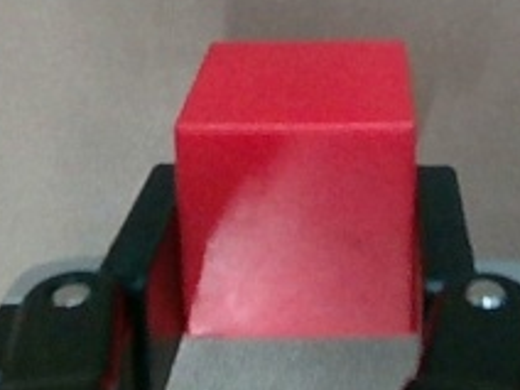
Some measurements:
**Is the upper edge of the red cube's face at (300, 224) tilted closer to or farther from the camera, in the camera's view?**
closer to the camera

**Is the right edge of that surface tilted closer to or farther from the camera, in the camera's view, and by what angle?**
closer to the camera by 6 degrees

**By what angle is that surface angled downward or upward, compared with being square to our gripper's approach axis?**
downward by 3 degrees

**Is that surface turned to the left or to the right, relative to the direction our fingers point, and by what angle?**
to the left by 2 degrees

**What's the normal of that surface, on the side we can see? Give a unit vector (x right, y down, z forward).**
[-0.13, 0.42, -0.90]

